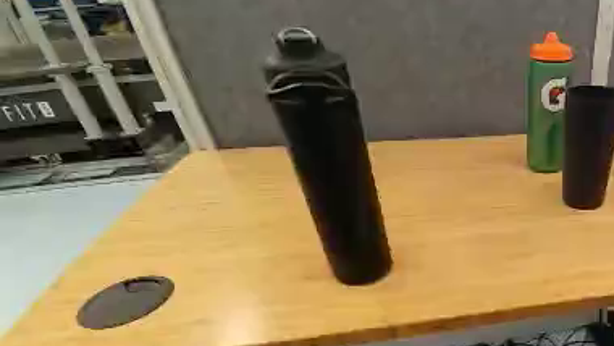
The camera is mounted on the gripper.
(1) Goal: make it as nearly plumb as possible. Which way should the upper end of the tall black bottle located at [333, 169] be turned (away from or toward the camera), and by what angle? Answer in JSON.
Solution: {"turn": "away", "degrees": 3}
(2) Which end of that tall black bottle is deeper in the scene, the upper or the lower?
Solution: lower
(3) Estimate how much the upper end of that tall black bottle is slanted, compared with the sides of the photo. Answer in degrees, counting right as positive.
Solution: -15
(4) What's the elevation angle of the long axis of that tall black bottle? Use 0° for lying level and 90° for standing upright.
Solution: 87 degrees
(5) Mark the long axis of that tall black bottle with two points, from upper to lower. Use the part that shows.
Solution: [294, 28] and [365, 283]
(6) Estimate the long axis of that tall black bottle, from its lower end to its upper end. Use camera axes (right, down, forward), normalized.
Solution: (-0.21, -0.90, -0.39)
